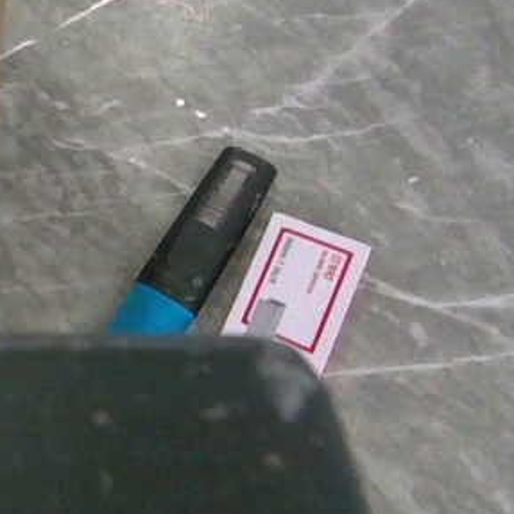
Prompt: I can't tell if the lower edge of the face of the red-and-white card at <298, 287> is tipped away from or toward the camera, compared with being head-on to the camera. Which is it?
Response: Toward

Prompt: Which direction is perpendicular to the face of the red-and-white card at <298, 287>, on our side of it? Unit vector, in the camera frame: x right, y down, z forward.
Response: x=0.02, y=-0.28, z=-0.96

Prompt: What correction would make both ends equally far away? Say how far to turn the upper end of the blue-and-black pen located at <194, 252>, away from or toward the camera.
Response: Turn it 17° toward the camera

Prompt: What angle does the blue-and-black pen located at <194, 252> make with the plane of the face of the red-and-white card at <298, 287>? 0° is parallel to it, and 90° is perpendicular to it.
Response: 3°

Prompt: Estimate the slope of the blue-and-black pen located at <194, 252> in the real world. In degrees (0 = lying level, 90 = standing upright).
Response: 3°

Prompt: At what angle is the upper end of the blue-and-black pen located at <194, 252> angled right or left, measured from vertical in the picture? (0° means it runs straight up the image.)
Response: 32° right

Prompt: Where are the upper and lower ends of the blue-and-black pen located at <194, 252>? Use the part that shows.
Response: <254, 155> and <134, 347>

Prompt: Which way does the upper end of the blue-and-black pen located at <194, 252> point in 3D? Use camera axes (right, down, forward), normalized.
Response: x=0.48, y=-0.82, z=0.31

